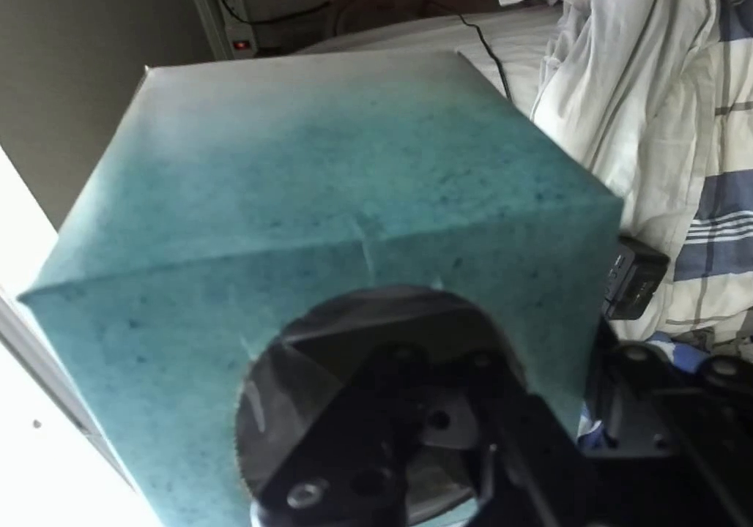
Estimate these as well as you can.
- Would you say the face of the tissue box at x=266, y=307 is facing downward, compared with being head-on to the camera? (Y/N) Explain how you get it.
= Normal (right, down, forward): x=0.13, y=0.56, z=-0.82
Result: Y
